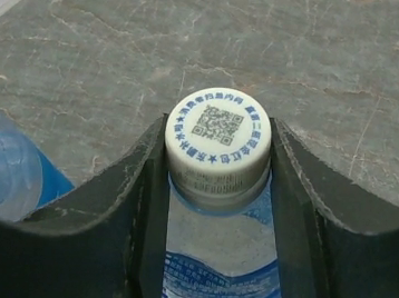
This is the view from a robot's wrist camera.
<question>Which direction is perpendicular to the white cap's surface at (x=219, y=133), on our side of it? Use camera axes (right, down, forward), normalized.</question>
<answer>x=-0.01, y=-0.52, z=-0.85</answer>
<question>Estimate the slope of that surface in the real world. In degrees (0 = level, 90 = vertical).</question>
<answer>7 degrees</answer>
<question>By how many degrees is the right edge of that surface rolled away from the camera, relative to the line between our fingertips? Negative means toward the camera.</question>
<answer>2</answer>
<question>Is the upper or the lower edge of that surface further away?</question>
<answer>the upper edge</answer>
